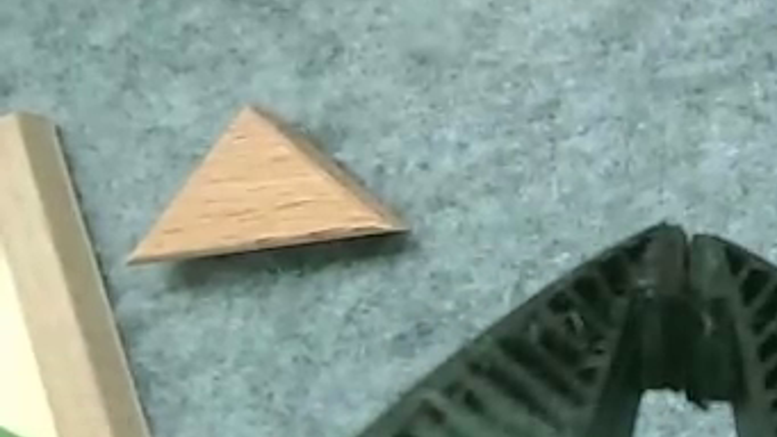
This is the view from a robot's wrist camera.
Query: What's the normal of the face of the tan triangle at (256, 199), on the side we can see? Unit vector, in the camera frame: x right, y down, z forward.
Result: x=-0.42, y=-0.02, z=-0.91
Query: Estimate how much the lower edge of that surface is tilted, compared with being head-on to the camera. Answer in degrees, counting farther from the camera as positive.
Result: -3
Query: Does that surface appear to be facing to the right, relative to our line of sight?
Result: no
